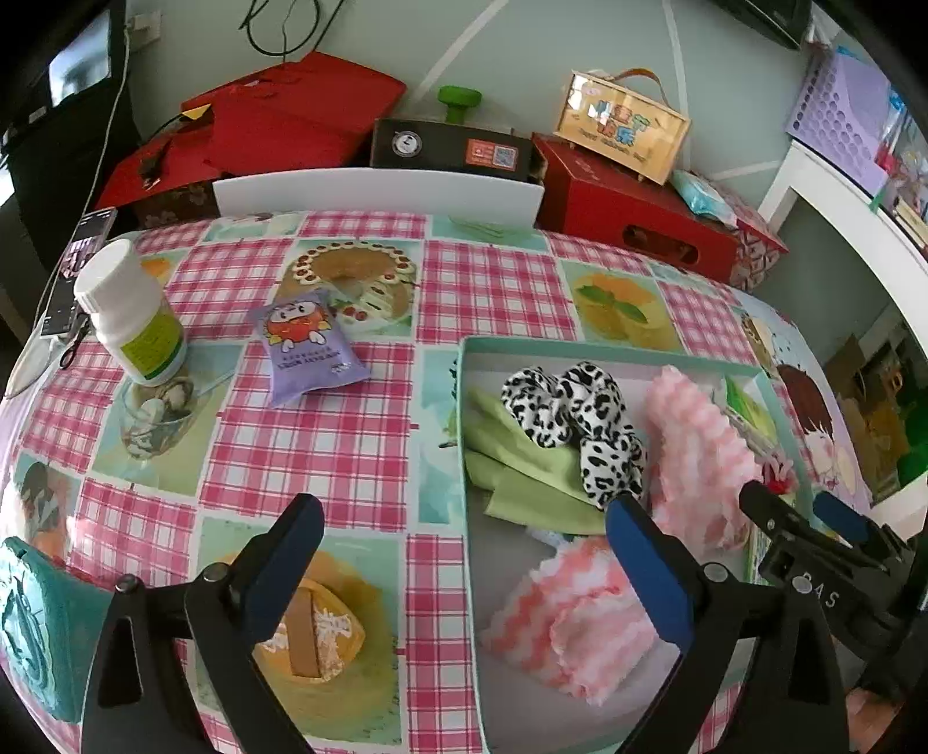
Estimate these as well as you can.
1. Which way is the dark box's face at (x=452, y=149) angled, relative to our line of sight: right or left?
Right
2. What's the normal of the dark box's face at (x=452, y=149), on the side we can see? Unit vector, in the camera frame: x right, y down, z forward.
[0.19, 0.57, -0.80]
